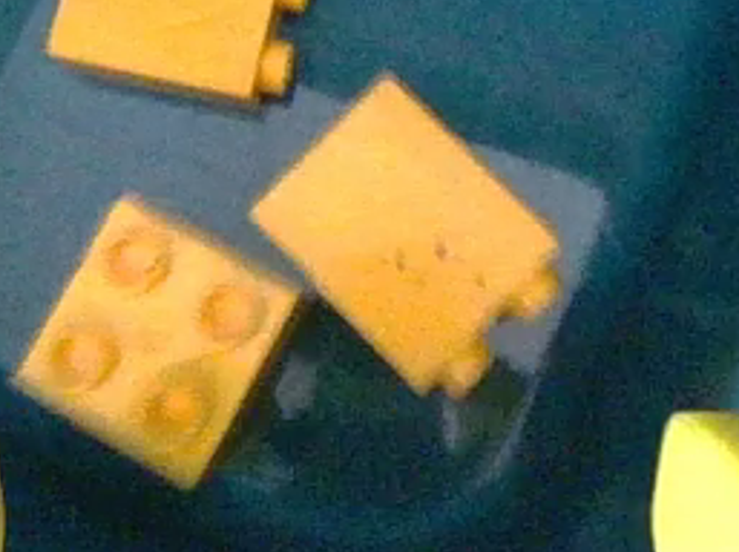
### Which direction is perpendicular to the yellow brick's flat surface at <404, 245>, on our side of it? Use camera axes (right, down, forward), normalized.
(-0.03, -0.01, -1.00)

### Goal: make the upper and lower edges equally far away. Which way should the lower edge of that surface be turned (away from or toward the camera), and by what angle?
Turn it 2° away from the camera.

